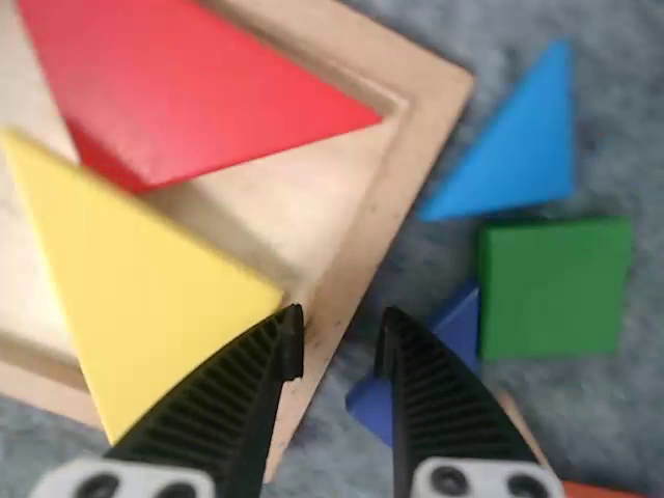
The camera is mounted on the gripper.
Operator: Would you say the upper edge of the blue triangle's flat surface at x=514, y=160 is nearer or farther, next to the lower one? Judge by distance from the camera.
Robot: nearer
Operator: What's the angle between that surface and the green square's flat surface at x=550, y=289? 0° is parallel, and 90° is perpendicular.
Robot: 4 degrees
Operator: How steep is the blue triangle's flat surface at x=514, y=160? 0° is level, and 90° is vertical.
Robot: 5 degrees
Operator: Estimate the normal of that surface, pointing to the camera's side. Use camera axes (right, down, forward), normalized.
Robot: x=-0.04, y=0.33, z=-0.94
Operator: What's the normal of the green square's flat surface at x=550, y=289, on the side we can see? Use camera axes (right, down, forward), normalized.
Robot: x=0.02, y=0.30, z=-0.95
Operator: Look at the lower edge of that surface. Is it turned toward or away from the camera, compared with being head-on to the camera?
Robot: away
